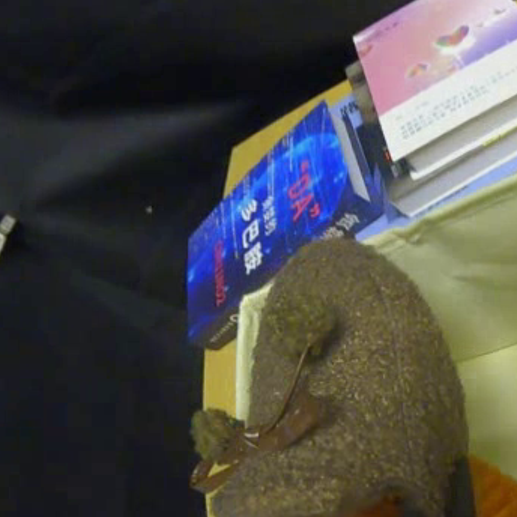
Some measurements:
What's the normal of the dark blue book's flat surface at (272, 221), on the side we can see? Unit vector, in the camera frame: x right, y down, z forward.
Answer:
[-0.81, -0.32, -0.49]
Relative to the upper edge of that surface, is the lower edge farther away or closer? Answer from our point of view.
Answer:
Closer.
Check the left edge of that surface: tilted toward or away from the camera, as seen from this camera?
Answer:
Away from the camera.
